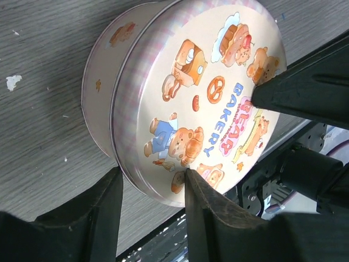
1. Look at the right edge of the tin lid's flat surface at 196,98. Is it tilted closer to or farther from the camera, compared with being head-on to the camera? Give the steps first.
Normal (right, down, forward): (0.60, 0.31, -0.74)
Result: farther from the camera
